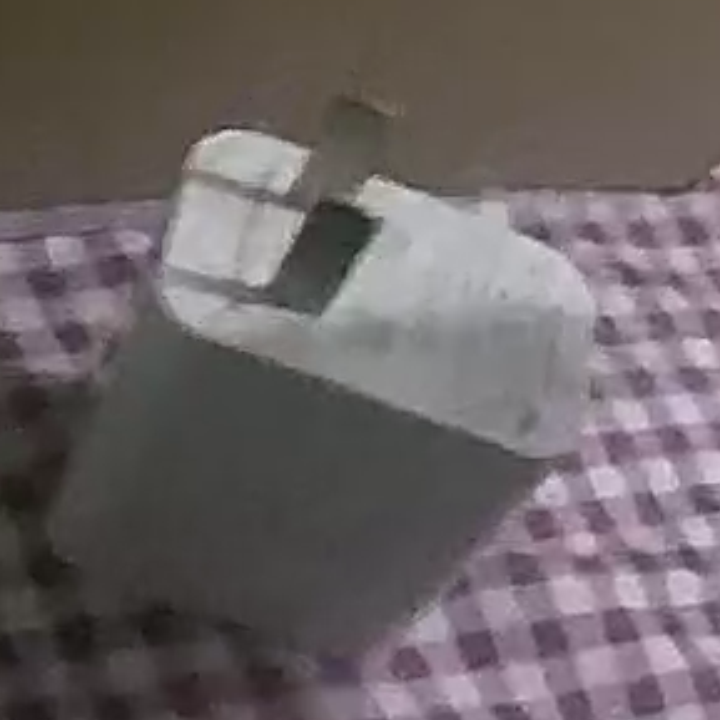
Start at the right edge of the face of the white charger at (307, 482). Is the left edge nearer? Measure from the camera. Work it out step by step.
Normal (right, down, forward): (-0.14, 0.75, -0.65)
Result: nope
